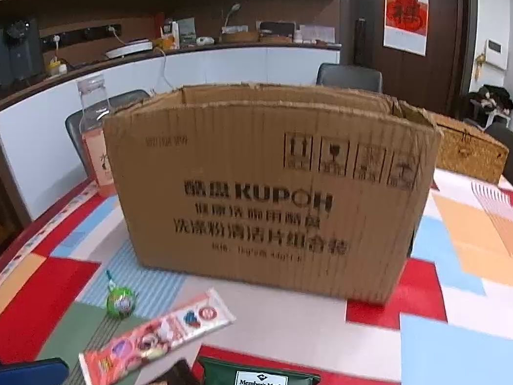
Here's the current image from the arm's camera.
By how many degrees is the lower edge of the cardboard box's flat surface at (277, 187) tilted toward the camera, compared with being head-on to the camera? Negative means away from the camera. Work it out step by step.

Normal (right, down, forward): [-0.25, 0.45, -0.86]
Result: -26

